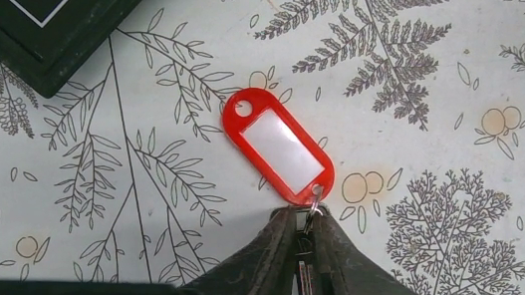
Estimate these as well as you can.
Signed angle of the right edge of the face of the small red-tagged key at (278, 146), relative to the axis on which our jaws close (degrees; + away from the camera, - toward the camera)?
7

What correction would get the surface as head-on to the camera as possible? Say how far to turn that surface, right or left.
turn it 3° left

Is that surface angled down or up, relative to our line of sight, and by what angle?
3° up

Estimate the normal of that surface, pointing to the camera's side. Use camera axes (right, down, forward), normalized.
x=0.02, y=-0.04, z=-1.00

